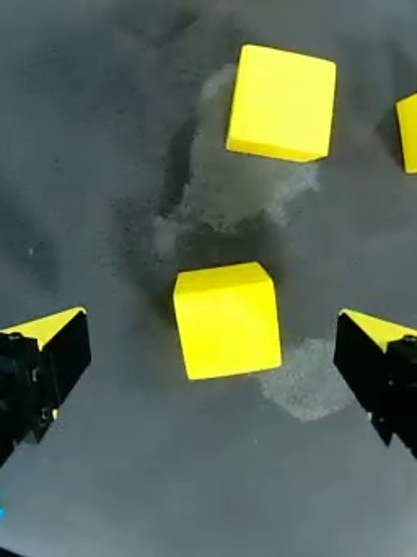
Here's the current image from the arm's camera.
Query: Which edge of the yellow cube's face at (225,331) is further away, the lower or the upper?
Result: lower
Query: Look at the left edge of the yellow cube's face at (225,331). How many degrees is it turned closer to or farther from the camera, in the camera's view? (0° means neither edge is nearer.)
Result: closer by 8°
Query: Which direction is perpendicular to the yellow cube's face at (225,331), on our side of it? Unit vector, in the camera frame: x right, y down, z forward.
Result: [0.08, 0.23, -0.97]
